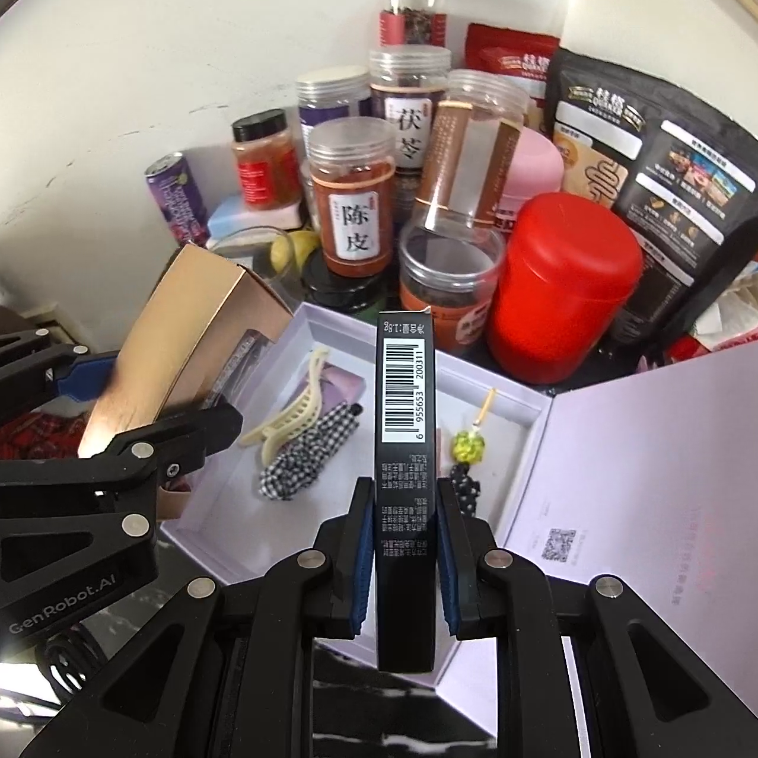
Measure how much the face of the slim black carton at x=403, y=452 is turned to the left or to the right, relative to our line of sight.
left by 2°
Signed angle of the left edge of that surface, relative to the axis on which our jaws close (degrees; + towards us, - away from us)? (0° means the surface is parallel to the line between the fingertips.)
-2
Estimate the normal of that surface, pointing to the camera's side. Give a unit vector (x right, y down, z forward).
[-0.10, -0.26, -0.96]
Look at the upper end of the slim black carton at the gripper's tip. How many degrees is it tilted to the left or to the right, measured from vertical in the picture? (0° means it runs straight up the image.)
0°
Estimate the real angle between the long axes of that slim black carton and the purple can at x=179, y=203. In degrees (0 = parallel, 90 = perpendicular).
73°
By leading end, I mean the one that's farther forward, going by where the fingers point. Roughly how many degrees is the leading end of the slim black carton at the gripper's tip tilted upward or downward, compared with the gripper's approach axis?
up by 63°
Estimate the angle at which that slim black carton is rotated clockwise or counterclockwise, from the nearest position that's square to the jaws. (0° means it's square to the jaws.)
CCW by 1°
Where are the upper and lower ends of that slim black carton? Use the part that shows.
x=405, y=311 and x=407, y=673
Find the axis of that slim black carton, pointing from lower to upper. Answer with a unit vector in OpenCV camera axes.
[0.01, -0.97, 0.25]
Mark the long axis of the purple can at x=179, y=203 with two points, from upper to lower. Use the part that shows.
x=163, y=157 and x=198, y=248
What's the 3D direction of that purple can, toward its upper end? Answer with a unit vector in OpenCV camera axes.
[-0.03, -0.53, -0.85]
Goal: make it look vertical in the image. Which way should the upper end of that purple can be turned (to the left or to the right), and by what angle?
turn it right by 21°
